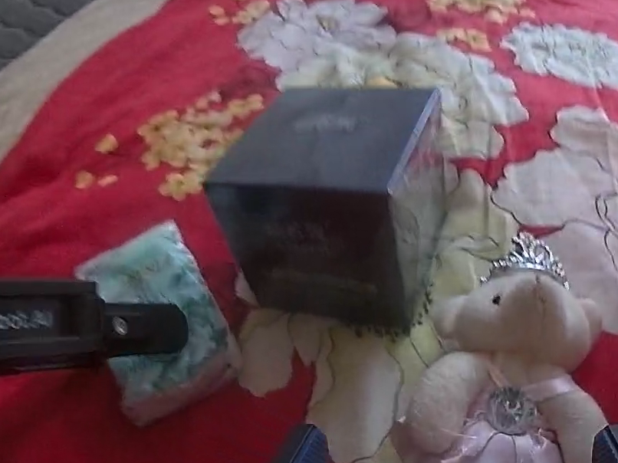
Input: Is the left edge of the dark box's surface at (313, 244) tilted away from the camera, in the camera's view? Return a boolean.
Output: True
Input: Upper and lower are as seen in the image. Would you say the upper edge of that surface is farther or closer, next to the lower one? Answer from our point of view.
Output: Closer.
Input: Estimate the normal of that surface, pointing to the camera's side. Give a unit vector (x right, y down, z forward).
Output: [-0.39, 0.65, -0.65]
